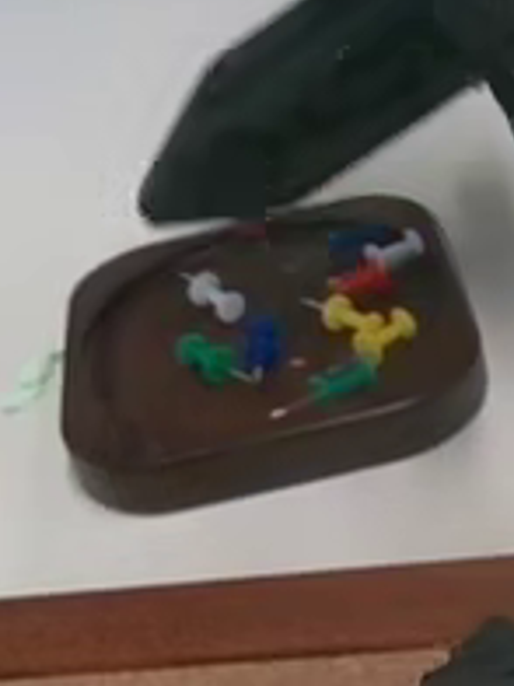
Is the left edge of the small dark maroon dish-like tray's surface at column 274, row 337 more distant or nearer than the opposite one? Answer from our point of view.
More distant

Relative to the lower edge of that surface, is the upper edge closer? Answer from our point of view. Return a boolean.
False

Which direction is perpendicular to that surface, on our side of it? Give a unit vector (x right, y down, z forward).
[-0.30, -0.78, -0.54]

